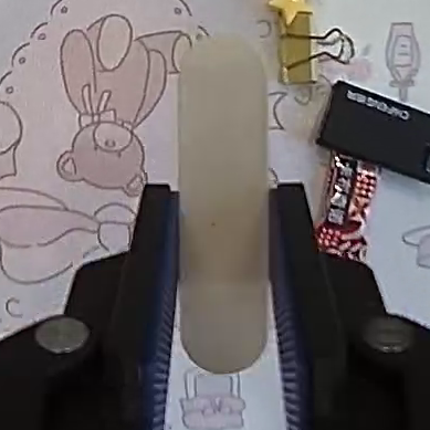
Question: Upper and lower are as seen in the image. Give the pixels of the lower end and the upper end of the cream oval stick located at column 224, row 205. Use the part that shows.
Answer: column 225, row 373 and column 224, row 37

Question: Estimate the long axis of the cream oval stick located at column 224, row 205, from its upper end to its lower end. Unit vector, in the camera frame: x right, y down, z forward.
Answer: x=0.00, y=0.99, z=0.13

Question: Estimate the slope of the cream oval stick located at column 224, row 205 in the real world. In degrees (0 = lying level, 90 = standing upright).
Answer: 1 degree

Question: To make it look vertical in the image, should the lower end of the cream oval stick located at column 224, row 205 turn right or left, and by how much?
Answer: 0 degrees

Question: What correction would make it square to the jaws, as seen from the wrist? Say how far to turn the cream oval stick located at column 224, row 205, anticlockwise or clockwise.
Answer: 0 degrees

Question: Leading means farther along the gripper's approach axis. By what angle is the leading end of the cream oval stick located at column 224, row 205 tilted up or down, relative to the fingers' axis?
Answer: 66 degrees up

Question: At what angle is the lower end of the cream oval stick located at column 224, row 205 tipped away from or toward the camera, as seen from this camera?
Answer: 7 degrees away

